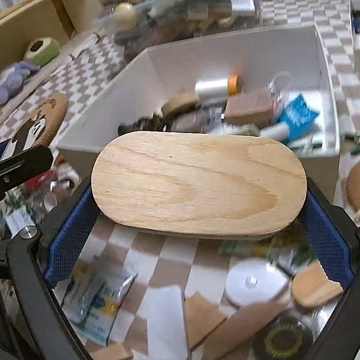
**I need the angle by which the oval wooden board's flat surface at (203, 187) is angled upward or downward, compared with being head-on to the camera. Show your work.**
Normal (right, down, forward): (-0.10, -0.31, -0.95)
Result: 16 degrees upward

